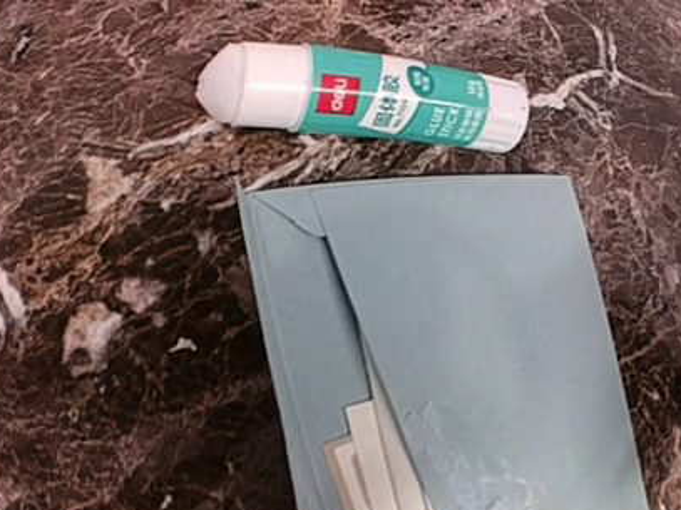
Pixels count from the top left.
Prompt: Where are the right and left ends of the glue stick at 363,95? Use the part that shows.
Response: 526,125 and 197,81

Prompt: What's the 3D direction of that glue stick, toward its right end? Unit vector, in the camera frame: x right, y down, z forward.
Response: x=0.94, y=0.01, z=0.35

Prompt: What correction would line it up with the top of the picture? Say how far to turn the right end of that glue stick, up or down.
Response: Turn it up by 8 deg.

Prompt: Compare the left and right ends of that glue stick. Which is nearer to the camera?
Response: Left.

